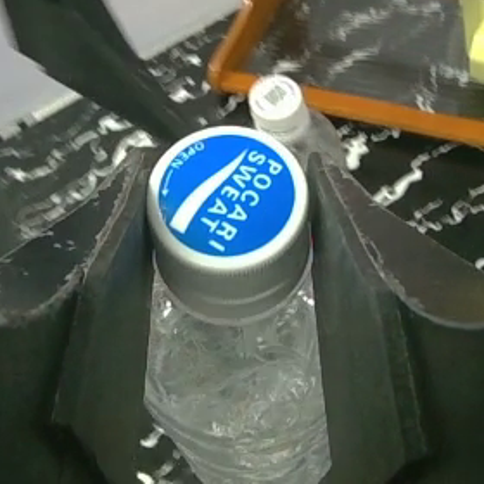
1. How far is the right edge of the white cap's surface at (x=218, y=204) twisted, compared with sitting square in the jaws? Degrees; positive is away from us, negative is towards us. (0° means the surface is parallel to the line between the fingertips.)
-2
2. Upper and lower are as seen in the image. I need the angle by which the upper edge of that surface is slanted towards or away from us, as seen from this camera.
23 degrees away from us.
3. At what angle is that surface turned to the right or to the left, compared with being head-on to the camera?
5 degrees to the left.
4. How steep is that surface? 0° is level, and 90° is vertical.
13 degrees.
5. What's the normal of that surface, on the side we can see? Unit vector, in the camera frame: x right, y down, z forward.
x=-0.05, y=-0.35, z=-0.94
